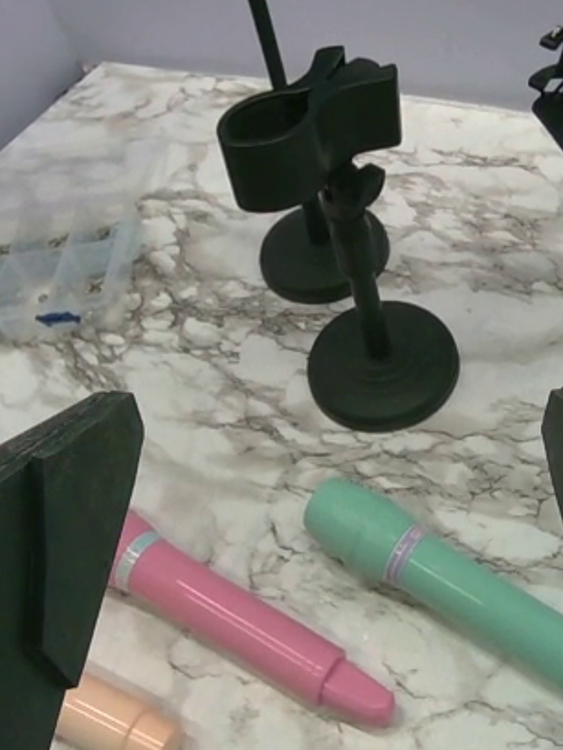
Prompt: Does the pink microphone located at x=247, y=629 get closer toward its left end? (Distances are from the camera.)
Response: No

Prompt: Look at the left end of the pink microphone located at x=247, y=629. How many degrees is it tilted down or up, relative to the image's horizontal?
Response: 31° up

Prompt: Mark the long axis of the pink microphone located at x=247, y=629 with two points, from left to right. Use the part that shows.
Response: x=106, y=543 and x=393, y=716

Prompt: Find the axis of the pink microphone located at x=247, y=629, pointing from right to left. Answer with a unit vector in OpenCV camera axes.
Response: x=-0.82, y=-0.36, z=0.44

